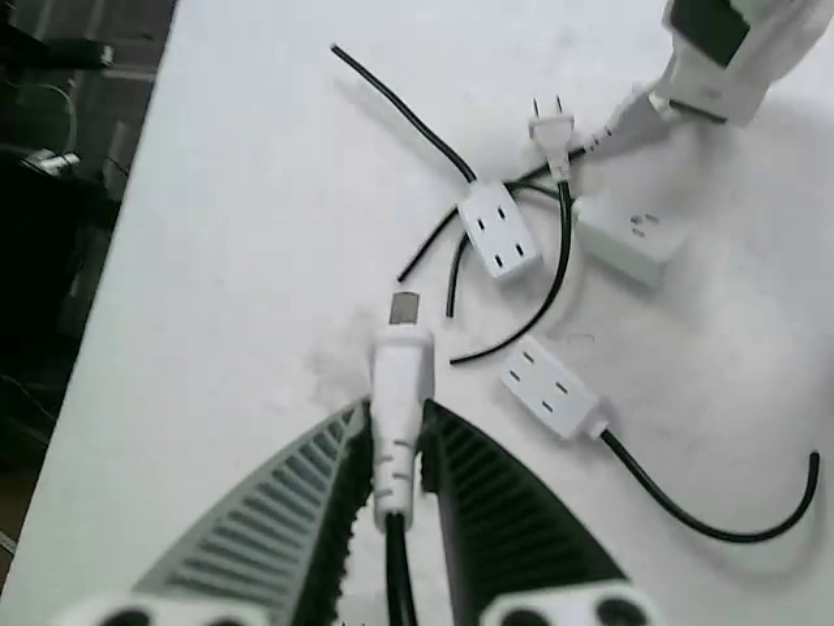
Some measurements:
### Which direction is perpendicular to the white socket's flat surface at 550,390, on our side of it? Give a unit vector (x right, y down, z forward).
[-0.40, -0.12, -0.91]

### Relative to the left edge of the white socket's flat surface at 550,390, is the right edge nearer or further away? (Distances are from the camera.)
nearer

